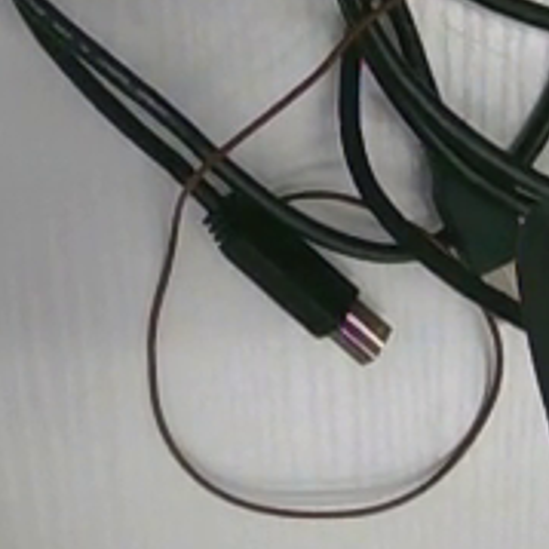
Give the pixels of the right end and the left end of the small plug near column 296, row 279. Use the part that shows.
column 382, row 352 and column 213, row 208

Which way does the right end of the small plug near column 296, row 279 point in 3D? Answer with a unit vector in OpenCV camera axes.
x=0.75, y=0.63, z=0.22

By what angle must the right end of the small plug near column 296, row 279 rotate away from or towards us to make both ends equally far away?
Turn it towards us by 14°.

